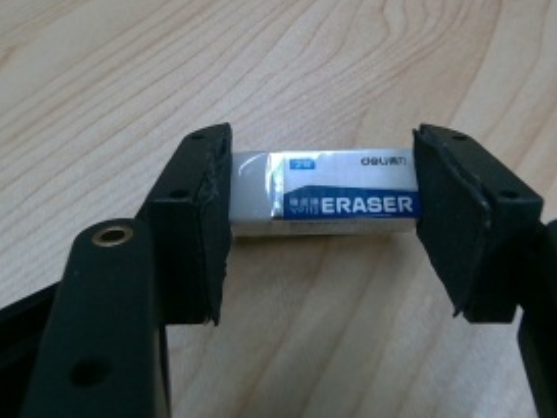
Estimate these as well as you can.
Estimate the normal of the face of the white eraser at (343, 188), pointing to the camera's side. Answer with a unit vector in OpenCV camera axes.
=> x=0.01, y=-0.37, z=-0.93
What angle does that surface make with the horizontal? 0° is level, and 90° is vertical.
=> 4 degrees.
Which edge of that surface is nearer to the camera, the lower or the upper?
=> The lower edge.
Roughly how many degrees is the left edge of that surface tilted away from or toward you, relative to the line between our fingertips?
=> 3 degrees toward me.
